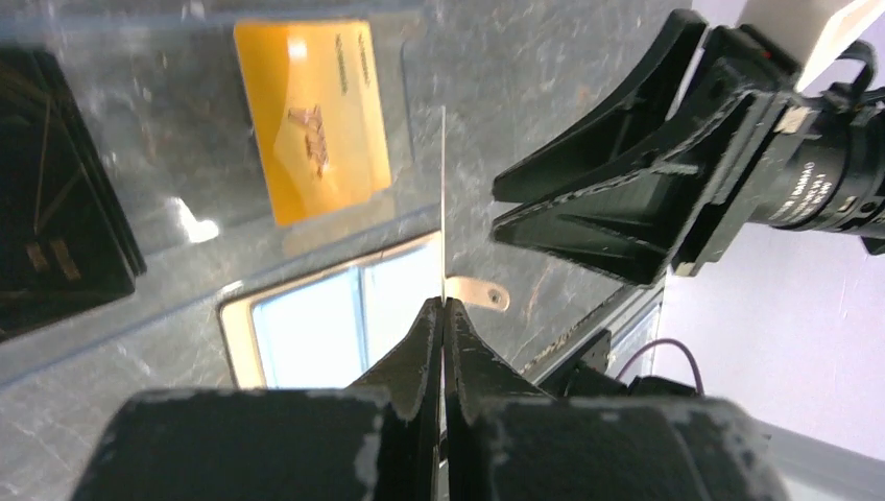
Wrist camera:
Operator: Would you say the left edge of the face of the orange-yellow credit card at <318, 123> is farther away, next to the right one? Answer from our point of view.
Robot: No.
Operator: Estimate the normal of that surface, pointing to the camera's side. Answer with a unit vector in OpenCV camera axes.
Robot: x=0.70, y=0.25, z=-0.67
